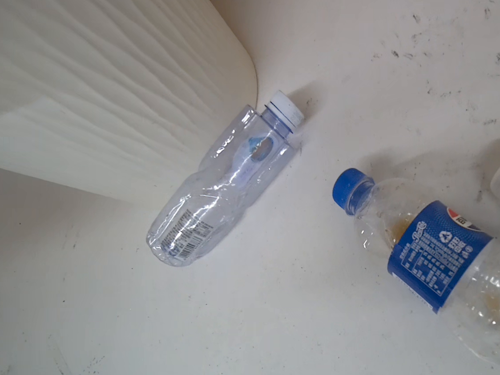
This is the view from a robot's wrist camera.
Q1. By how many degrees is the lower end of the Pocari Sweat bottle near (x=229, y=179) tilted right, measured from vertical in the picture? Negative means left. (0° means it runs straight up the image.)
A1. -39

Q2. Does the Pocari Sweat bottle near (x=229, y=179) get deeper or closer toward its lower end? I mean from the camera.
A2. Deeper

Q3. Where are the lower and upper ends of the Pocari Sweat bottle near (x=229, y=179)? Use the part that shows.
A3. (x=163, y=262) and (x=291, y=101)

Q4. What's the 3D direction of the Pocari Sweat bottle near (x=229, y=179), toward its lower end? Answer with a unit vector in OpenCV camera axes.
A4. [-0.64, 0.76, 0.15]

